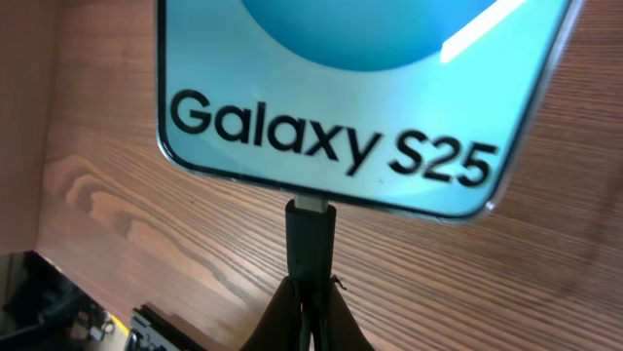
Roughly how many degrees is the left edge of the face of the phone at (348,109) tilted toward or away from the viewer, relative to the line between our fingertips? away from the viewer by 6°
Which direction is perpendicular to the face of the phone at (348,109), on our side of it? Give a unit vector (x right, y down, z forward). [-0.10, 0.27, -0.96]
